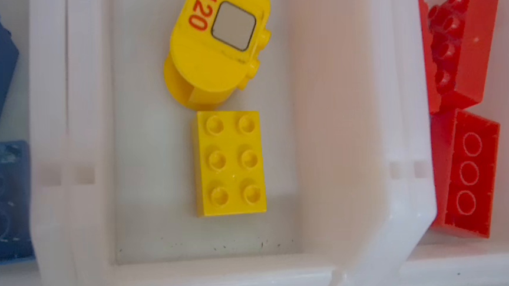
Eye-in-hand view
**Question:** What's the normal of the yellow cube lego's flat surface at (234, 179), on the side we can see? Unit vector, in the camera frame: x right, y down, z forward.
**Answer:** x=0.29, y=-0.20, z=-0.94

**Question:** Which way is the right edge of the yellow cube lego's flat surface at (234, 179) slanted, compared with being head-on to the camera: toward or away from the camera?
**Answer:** Away

